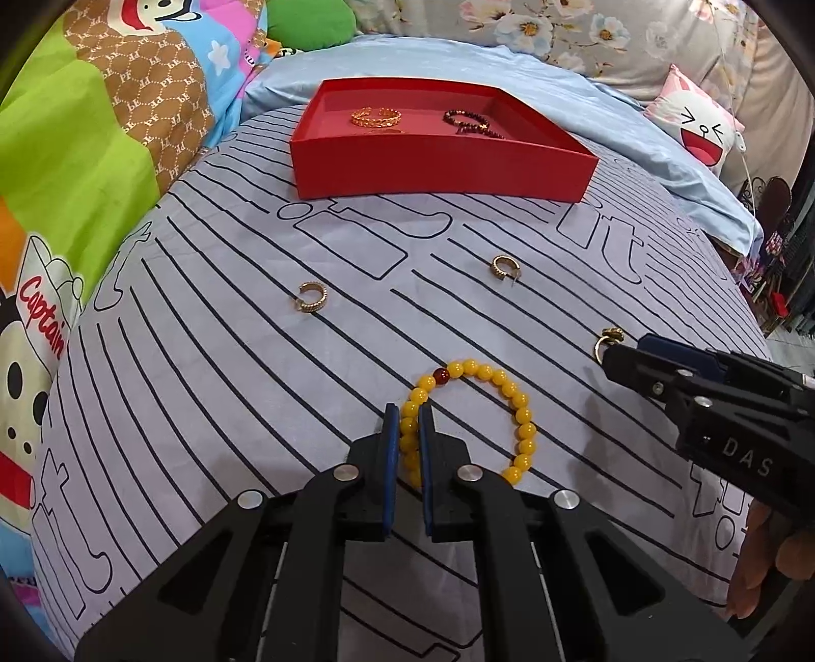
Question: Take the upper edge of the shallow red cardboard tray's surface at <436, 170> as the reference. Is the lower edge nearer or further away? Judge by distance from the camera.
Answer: further away

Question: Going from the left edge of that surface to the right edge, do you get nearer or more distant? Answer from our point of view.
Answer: more distant

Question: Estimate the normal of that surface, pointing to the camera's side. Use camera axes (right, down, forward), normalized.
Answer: [0.14, 0.85, -0.50]

